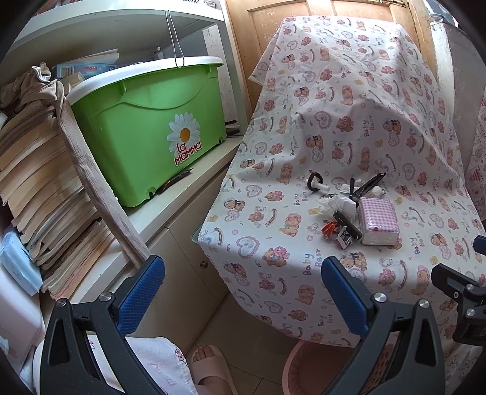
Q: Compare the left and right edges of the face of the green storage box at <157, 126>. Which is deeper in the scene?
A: Right.
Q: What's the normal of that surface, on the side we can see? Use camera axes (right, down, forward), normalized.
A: [0.89, 0.23, -0.40]
